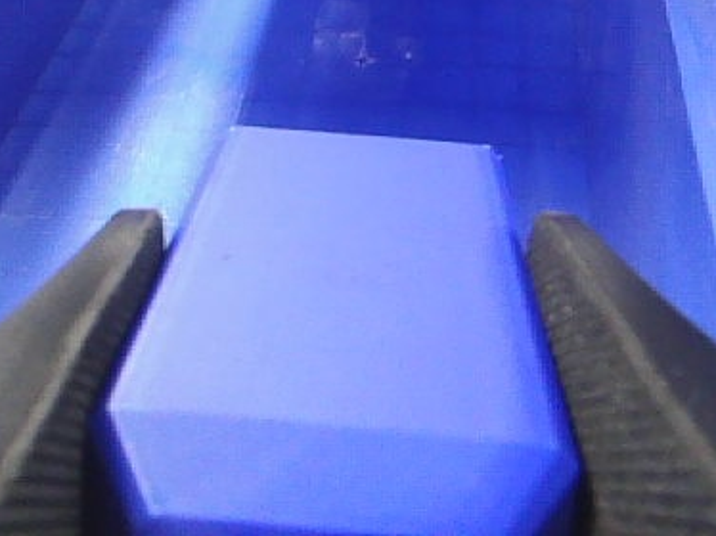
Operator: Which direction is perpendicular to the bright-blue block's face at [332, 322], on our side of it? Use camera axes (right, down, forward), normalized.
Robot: [0.05, -0.78, -0.62]
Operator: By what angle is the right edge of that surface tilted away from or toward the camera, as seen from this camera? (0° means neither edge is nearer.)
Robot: away by 4°
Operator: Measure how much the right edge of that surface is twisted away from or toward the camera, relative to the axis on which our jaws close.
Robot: away by 1°
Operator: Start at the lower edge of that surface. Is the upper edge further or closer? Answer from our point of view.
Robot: further
